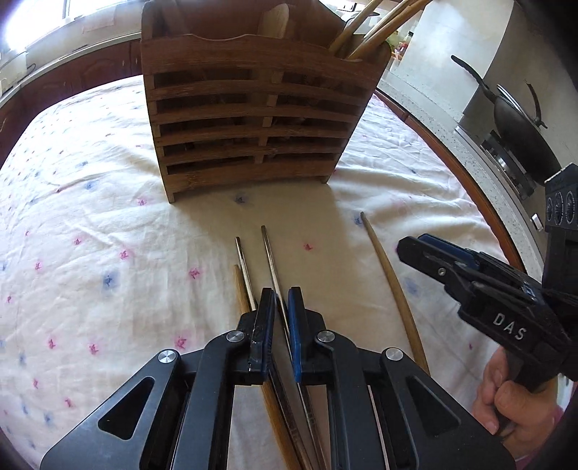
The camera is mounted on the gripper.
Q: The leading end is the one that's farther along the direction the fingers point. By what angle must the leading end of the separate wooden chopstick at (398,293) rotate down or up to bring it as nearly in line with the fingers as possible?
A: turn it 45° down
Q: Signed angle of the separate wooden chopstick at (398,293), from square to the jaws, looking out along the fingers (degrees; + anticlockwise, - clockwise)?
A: 20
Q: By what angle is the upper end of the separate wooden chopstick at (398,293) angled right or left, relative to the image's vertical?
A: 21° left
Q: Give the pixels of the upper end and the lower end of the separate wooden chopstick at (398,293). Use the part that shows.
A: (360,212) and (425,376)
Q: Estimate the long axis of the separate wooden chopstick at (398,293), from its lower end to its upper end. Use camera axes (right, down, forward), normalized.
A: (-0.27, -0.84, 0.48)
